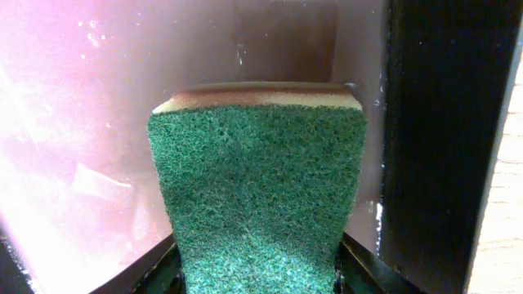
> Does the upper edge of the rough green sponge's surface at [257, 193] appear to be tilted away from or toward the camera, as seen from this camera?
Toward the camera
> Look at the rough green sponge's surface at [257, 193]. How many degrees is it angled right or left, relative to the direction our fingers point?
3 degrees left
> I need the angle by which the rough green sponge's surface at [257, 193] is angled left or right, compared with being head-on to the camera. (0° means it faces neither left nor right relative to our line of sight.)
5 degrees left
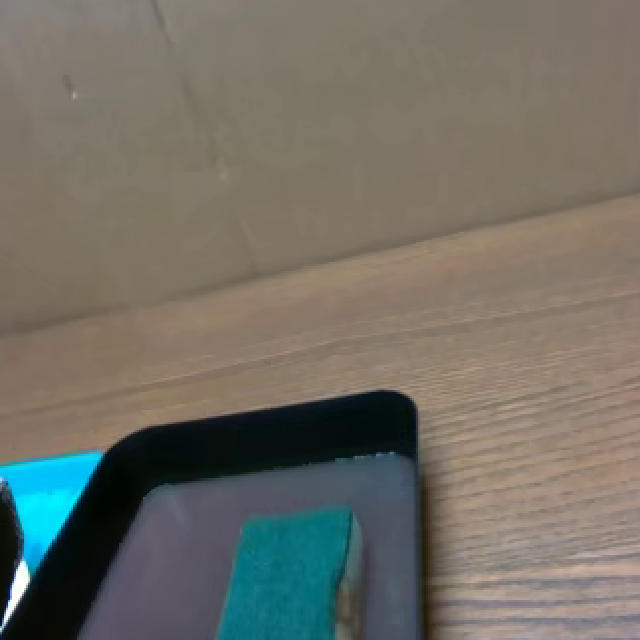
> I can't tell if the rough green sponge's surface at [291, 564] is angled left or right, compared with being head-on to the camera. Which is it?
Left
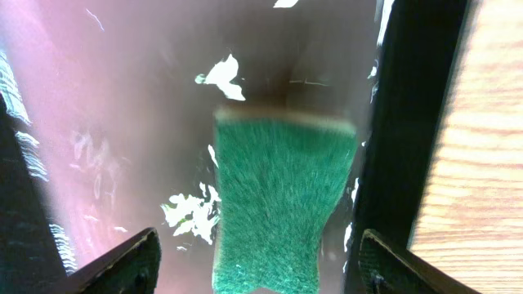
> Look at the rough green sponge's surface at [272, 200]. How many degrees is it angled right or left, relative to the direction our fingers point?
4 degrees left
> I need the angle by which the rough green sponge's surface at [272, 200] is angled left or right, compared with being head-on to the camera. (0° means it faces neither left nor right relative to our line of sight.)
2 degrees left
